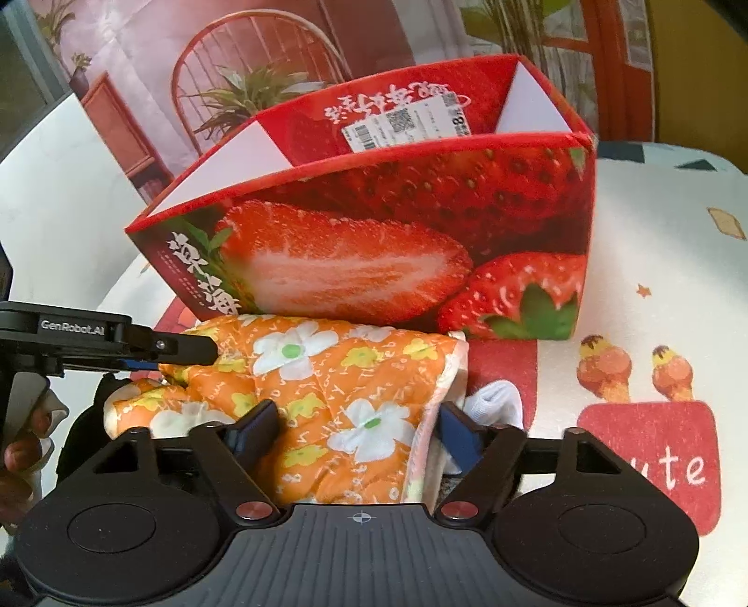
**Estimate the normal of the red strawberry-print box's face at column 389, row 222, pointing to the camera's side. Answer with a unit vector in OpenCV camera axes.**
[-0.25, 0.75, -0.61]

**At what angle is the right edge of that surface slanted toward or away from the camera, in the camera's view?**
toward the camera by 16 deg

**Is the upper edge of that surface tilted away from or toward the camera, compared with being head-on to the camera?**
toward the camera

